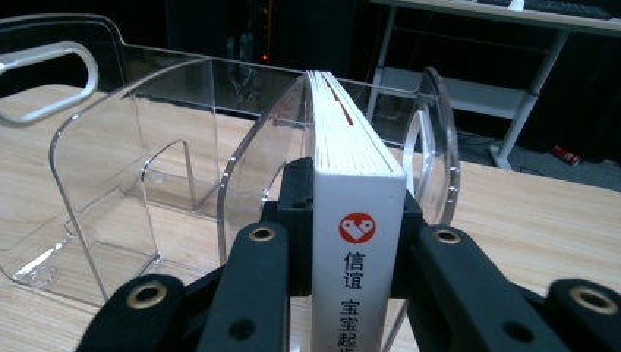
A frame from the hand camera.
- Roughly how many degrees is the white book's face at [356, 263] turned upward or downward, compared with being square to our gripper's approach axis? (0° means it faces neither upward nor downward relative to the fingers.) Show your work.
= Normal (right, down, forward): [0.03, 0.37, -0.93]
Fingers: [-0.01, -0.31, 0.95]
Result: down by 3°
